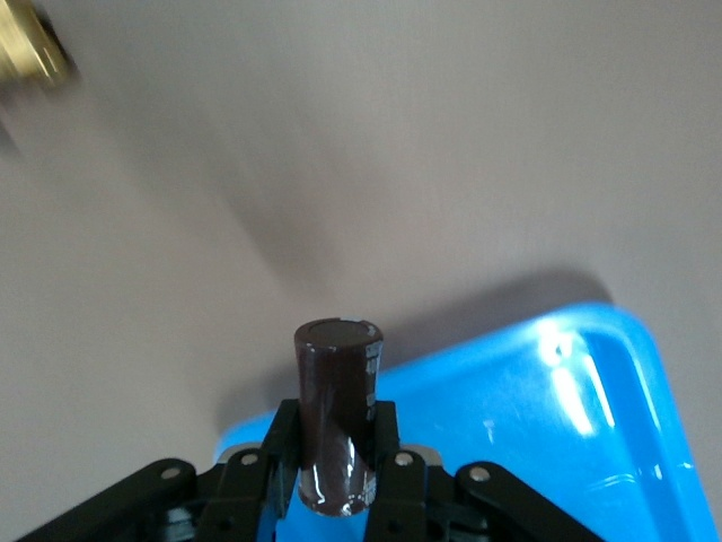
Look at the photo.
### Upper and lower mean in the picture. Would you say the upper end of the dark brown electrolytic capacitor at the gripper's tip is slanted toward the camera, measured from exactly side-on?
Yes.

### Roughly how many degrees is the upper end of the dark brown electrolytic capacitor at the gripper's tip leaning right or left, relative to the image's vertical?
0 deg.

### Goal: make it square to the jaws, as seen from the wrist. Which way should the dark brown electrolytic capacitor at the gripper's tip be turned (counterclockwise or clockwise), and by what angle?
Turn it 2 deg counterclockwise.

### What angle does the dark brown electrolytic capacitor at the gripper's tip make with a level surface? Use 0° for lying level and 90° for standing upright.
4 deg.

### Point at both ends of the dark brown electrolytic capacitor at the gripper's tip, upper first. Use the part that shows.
(x=337, y=318) and (x=335, y=515)

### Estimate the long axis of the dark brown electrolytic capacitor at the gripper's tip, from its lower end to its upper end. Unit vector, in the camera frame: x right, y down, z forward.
(0.02, -0.98, -0.20)

